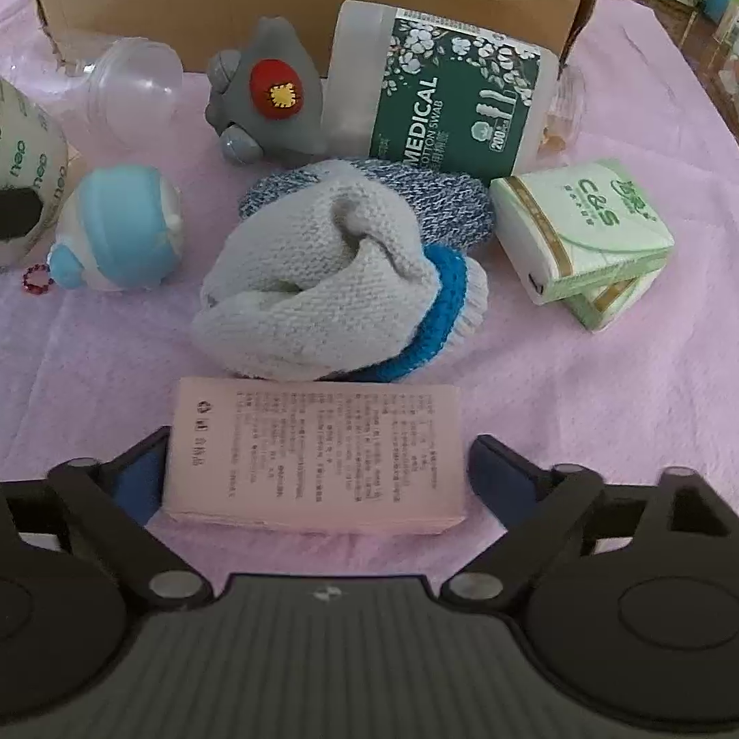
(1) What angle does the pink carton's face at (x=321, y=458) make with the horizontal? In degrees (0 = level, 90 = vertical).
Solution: 1°
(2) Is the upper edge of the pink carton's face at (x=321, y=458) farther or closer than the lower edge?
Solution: Farther
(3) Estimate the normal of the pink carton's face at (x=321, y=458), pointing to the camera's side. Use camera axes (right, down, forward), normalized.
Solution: x=0.12, y=-0.39, z=-0.91
